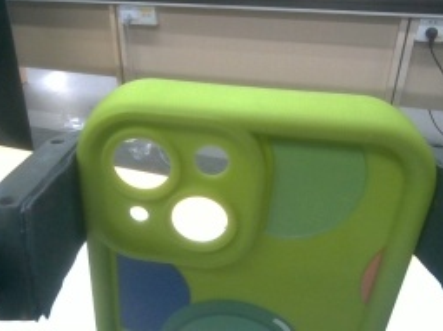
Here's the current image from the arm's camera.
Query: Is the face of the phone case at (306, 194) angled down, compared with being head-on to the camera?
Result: yes
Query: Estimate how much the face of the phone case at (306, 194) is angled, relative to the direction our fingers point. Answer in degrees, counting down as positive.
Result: 1
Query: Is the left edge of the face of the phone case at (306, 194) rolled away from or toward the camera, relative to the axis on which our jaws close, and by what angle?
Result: away by 5°
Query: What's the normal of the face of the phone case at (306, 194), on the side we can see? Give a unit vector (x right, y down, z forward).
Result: [-0.04, 0.42, -0.91]
